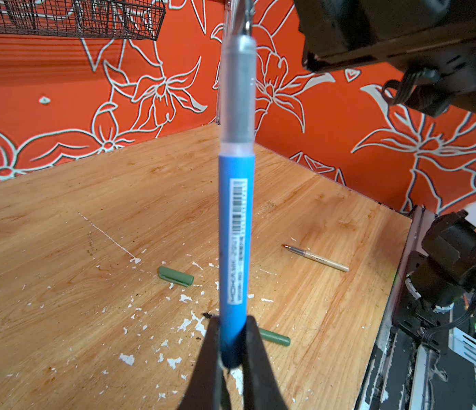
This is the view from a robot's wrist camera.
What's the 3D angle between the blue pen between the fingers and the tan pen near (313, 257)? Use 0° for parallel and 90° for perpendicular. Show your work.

Ends: lower (232, 368); upper (241, 0)
Axis, upper to lower (right, down, forward): [-0.03, 0.96, 0.27]
Other ends: right (348, 270); left (282, 245)
Other axis, left to right: [0.93, 0.31, -0.20]
Result: 78°

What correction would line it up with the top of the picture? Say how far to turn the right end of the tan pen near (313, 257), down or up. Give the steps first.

Ends: right (348, 270); left (282, 245)
Result: Turn it up by 21°

